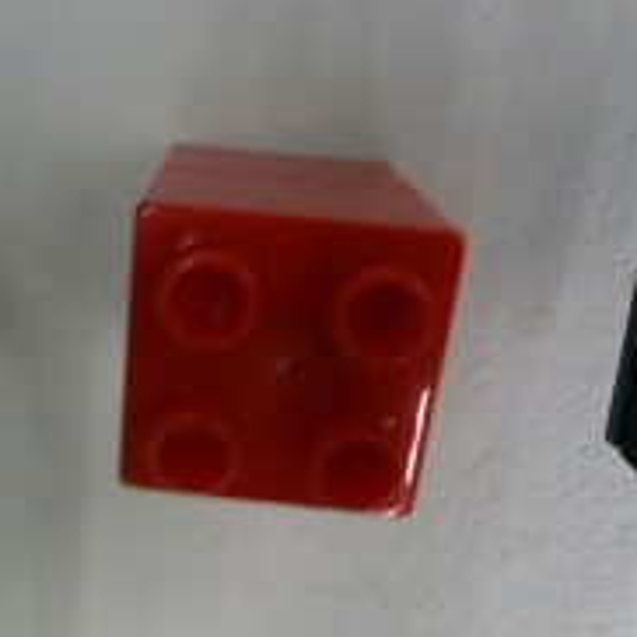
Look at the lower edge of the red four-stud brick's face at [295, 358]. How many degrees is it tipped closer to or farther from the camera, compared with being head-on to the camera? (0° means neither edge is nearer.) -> 22 degrees farther
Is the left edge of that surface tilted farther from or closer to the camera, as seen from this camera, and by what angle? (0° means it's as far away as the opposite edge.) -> 5 degrees closer
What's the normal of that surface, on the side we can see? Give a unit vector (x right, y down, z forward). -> x=0.12, y=0.33, z=-0.94
